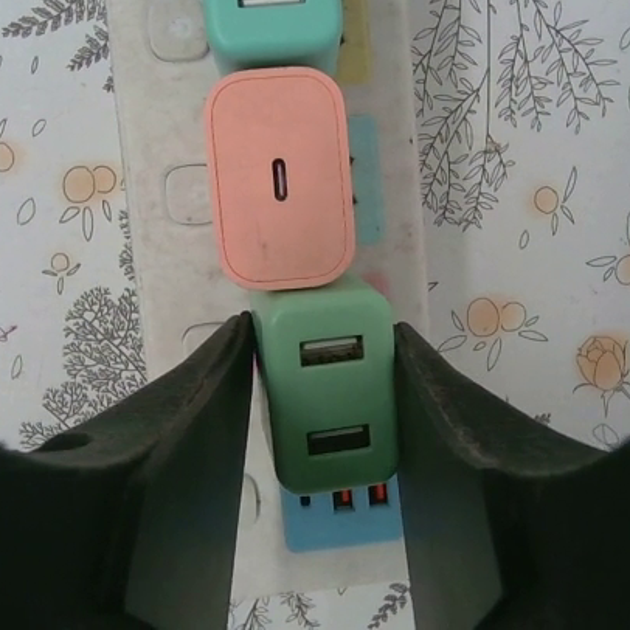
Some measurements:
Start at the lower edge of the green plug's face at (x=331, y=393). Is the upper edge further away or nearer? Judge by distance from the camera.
nearer
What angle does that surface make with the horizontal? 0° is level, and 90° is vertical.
1 deg
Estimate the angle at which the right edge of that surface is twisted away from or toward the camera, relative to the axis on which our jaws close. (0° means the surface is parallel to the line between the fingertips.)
5 deg away from the camera
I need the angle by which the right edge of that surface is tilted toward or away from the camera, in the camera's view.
6 deg away from the camera
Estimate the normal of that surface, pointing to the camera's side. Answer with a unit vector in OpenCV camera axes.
x=0.07, y=0.20, z=-0.98
